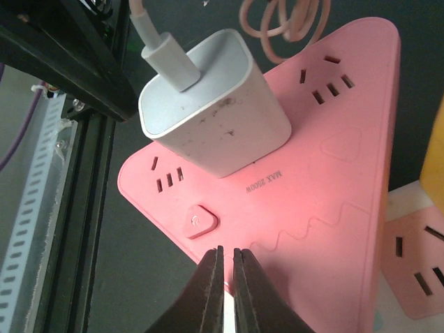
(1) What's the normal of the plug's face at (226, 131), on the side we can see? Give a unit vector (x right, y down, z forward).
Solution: [0.29, 0.80, -0.53]
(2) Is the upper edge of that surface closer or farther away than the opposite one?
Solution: Closer
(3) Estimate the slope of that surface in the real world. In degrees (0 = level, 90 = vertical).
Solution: 90 degrees
